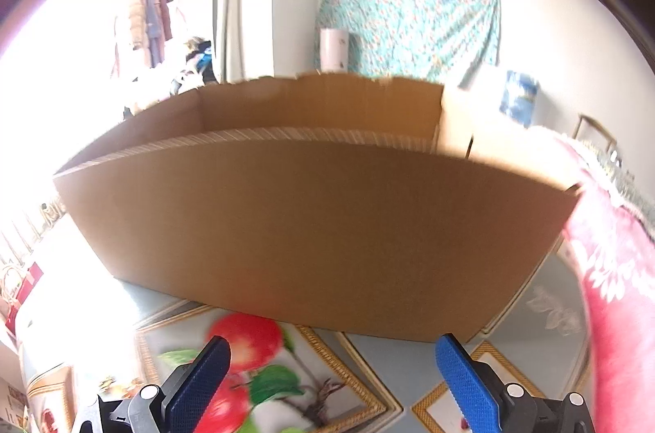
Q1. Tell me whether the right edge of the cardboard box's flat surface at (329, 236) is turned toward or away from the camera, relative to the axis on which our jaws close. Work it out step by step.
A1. Normal (right, down, forward): [-0.19, 0.68, -0.71]
Line between the fingertips: [1.00, 0.00, -0.03]
Result: toward

